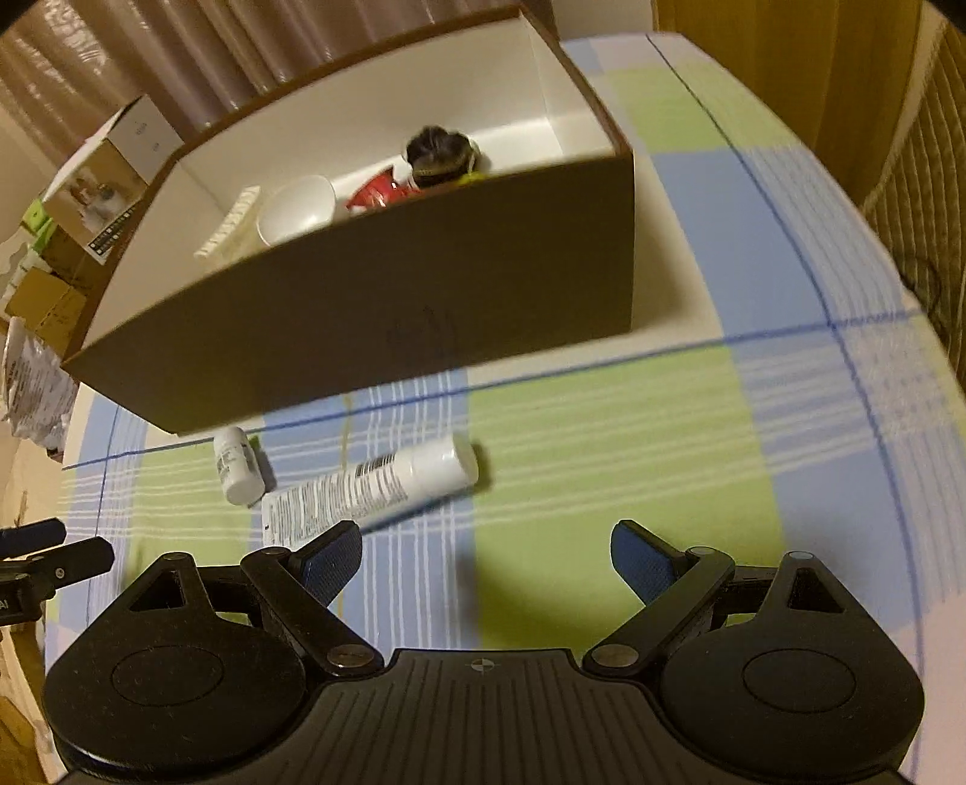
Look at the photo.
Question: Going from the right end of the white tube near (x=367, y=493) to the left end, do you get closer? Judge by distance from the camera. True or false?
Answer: False.

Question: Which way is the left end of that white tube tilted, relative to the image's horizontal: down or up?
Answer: Down.

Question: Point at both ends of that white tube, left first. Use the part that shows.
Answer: (x=258, y=527) and (x=477, y=457)

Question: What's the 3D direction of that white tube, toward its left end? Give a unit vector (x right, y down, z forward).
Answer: (-0.90, 0.34, 0.28)

